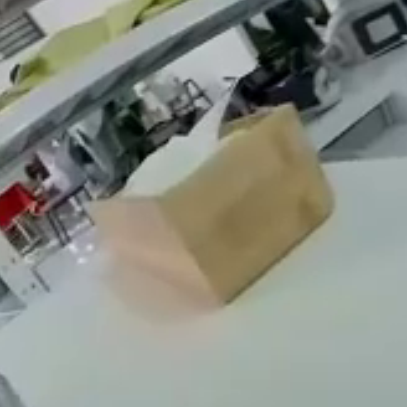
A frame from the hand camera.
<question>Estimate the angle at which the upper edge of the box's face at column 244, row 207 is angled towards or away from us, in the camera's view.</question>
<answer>Away by 1°.</answer>
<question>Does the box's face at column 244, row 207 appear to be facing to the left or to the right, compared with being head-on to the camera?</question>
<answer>Right.</answer>
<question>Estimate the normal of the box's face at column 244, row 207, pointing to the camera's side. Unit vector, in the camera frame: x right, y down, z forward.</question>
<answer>[0.46, -0.04, -0.89]</answer>
